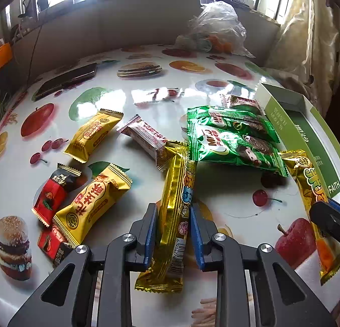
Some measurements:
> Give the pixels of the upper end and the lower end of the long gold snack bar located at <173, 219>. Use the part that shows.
<184, 141> and <161, 294>
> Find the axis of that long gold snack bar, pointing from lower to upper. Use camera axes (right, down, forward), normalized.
(0.15, -0.86, 0.50)
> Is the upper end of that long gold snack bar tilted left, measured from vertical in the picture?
no
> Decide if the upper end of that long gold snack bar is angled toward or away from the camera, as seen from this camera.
away
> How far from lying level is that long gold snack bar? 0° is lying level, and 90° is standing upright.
2 degrees
